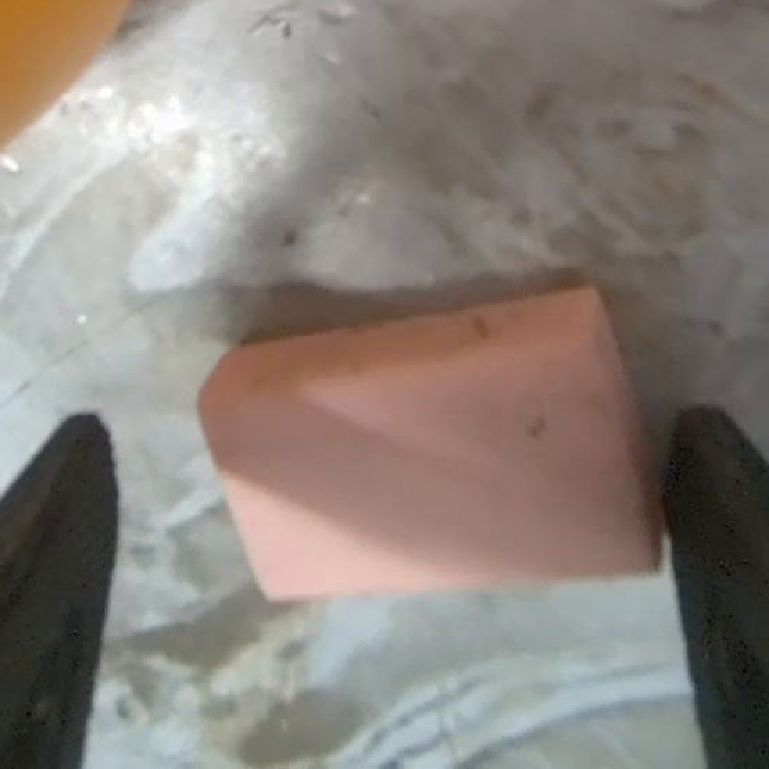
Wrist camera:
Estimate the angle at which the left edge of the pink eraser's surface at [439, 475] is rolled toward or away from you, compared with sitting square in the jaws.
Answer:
away from me by 10 deg
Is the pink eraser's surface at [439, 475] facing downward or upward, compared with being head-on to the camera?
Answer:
downward
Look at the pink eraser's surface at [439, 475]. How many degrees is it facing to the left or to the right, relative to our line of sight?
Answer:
to the left by 11 deg
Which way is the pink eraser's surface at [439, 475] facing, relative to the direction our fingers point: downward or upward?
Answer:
upward
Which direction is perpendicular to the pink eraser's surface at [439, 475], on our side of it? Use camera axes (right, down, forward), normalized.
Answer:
(-0.19, 0.59, -0.79)
